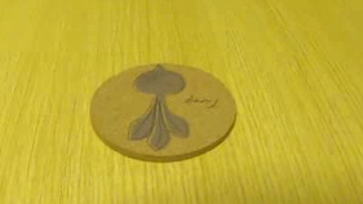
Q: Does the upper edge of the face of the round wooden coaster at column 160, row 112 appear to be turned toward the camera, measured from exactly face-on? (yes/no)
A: No
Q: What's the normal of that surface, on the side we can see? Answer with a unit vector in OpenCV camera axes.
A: [0.01, -0.72, -0.69]
